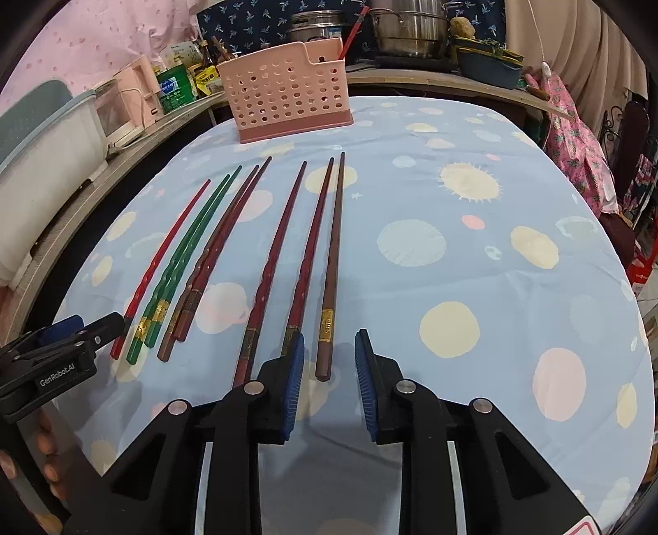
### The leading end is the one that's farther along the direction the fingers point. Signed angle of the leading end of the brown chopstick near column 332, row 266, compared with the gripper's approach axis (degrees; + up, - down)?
38

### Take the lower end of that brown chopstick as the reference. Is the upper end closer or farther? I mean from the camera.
Farther

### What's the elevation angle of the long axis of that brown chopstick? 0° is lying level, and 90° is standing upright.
1 degree

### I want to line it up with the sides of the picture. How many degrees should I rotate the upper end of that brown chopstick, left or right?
Turn it left by 5 degrees

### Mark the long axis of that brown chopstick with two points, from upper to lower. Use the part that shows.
column 343, row 152 and column 321, row 381

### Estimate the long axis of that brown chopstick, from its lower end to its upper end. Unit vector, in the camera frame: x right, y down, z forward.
x=0.08, y=-0.77, z=0.64

